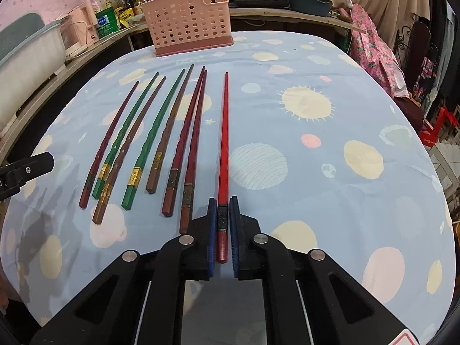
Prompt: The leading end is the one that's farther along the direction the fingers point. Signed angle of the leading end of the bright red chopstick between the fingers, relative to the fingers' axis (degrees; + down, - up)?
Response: -34

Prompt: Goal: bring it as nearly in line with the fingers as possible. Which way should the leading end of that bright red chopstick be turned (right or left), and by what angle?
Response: Turn it 1 deg left.

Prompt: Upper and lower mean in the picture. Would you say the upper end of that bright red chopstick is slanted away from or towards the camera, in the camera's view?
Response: Away from the camera.

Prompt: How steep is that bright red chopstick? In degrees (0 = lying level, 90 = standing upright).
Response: 4 deg.

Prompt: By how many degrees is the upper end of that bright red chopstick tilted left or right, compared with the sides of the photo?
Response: 2 deg right.

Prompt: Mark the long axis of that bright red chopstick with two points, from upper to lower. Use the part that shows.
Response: x=226, y=72 and x=221, y=263

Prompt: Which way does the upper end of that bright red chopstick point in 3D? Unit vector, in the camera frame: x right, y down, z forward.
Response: [0.00, -0.80, 0.60]

